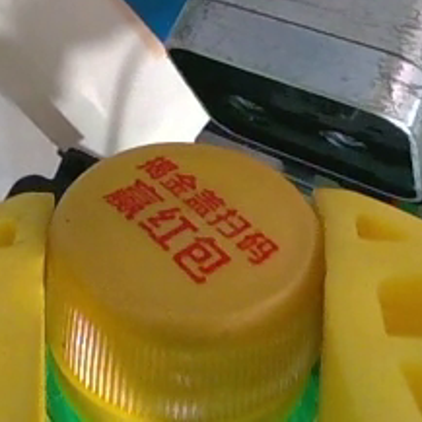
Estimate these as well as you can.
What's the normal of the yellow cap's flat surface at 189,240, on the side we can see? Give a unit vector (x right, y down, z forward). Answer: x=0.02, y=-0.76, z=-0.65
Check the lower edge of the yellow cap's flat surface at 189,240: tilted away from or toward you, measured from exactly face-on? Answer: Toward
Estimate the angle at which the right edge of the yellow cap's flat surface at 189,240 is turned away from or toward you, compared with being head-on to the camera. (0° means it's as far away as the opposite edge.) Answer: 0°
